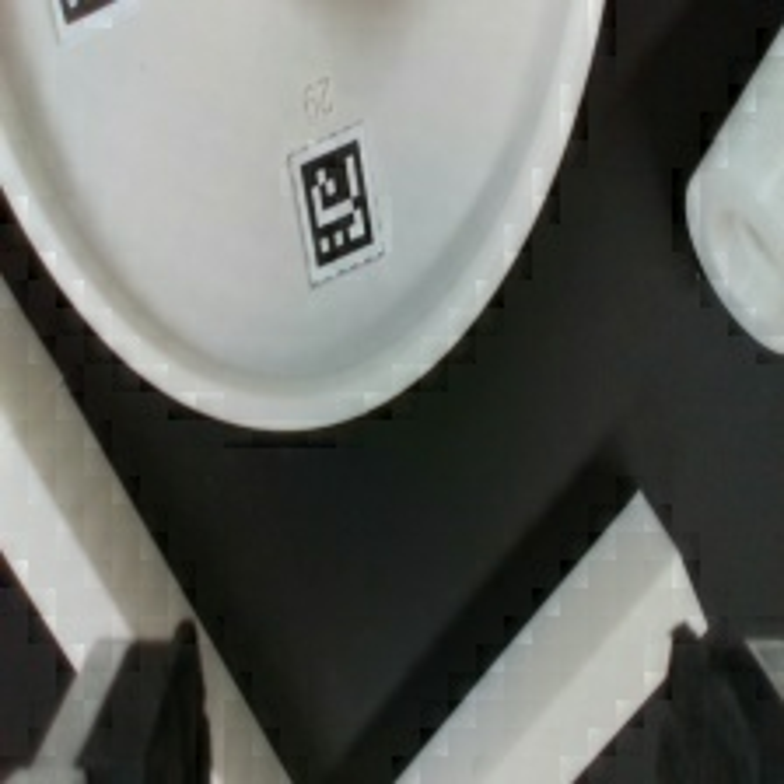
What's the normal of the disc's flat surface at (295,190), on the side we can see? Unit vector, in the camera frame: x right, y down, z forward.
x=0.03, y=0.31, z=-0.95
